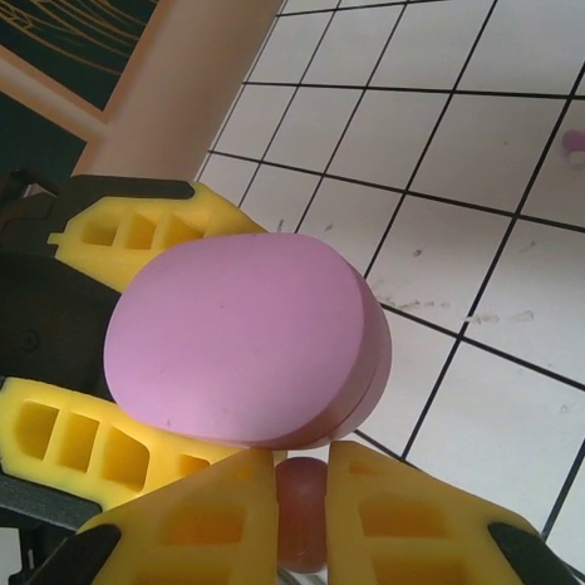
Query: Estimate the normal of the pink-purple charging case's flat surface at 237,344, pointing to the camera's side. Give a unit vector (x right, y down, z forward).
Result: x=-0.40, y=-0.30, z=-0.86
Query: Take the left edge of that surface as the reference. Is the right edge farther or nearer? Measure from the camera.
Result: Nearer
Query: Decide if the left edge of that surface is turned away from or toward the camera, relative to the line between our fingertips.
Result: Away
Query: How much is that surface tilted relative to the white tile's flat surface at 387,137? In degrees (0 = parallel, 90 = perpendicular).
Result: 13°
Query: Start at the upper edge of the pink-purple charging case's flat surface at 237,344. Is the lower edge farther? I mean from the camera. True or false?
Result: False
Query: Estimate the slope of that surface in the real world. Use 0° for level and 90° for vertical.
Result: 13°
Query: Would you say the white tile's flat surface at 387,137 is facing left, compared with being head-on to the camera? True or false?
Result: True
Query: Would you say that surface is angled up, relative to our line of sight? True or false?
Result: True
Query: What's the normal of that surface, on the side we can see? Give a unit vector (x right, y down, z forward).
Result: x=-0.59, y=-0.31, z=-0.74
